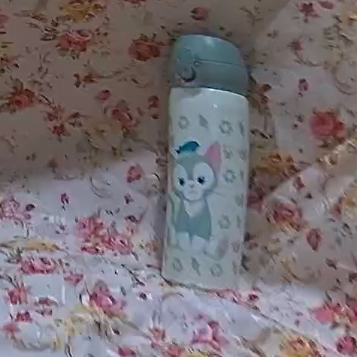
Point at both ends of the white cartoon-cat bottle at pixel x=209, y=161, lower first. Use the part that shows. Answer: x=200, y=288 and x=207, y=35
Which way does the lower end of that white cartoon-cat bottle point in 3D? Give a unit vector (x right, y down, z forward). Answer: x=-0.08, y=1.00, z=0.03
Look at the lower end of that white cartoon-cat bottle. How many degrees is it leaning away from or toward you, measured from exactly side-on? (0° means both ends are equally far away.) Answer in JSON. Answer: {"direction": "none", "degrees": 0}
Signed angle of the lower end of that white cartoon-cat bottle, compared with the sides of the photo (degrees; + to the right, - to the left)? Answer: -2
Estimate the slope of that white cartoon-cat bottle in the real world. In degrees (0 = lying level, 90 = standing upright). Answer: 71 deg.
